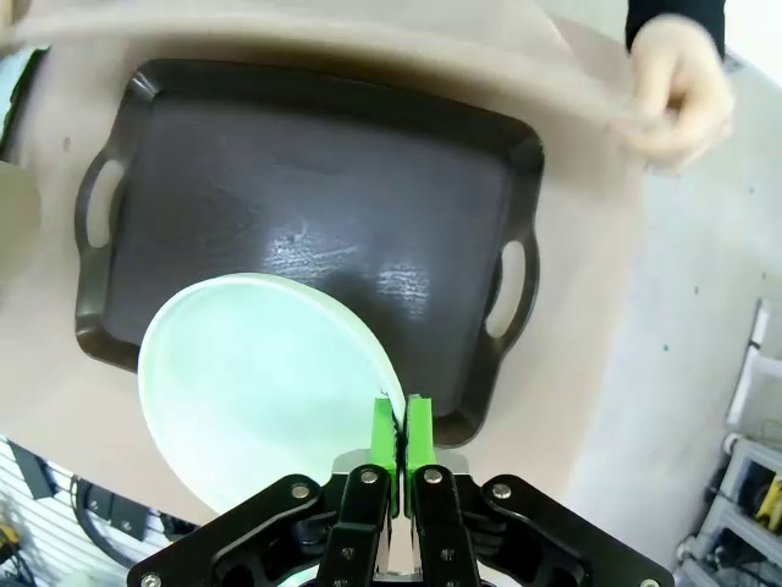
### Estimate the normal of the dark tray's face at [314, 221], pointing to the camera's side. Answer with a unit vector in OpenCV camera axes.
x=0.03, y=0.07, z=-1.00

